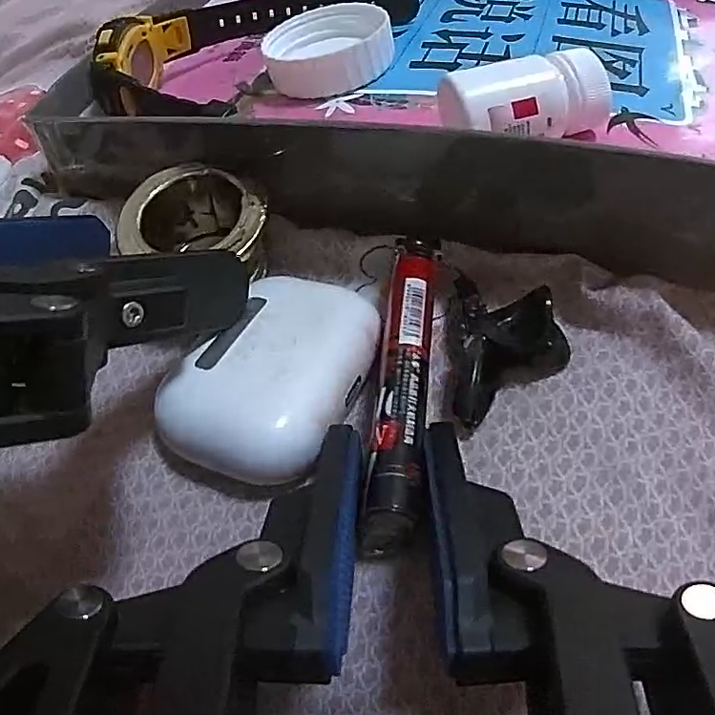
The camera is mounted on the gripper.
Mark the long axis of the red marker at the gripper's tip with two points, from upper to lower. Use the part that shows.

(418, 240) and (384, 560)

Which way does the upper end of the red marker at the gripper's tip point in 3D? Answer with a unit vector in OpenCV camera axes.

[0.14, -0.81, 0.57]

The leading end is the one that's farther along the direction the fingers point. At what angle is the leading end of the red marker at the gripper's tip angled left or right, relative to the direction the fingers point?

Right by 7°

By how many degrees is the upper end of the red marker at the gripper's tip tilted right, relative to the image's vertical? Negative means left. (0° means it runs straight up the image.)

6

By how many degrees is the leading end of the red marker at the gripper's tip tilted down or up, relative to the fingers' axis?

Up by 33°

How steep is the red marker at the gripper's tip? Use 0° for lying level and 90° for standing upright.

6°

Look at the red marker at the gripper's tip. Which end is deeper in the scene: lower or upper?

The upper end

